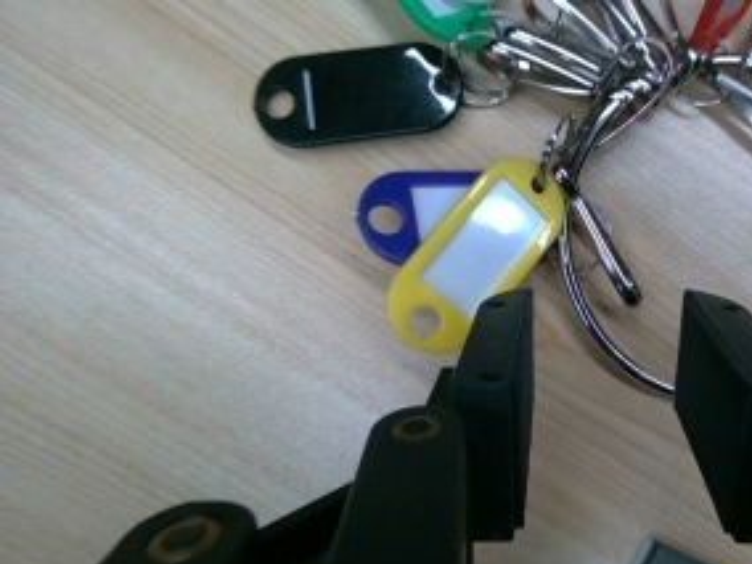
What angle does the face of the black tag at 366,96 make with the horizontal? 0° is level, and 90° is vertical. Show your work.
Normal (right, down, forward): [-0.26, 0.01, -0.96]
Up: [-0.21, 0.01, -0.98]
Result: 3 deg
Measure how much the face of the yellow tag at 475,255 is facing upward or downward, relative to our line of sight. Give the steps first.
Normal (right, down, forward): [-0.24, 0.00, -0.97]
Result: 2 deg up
